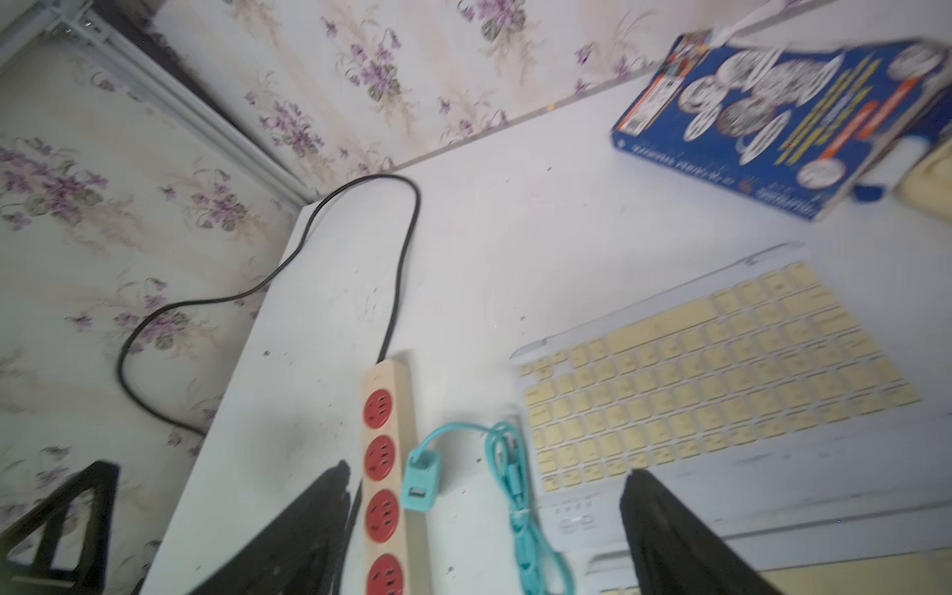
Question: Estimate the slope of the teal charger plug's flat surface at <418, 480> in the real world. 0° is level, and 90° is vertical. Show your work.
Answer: Normal (right, down, forward): x=-0.15, y=-0.26, z=-0.95
Up: x=-0.47, y=-0.46, z=-0.75
Result: 24 deg

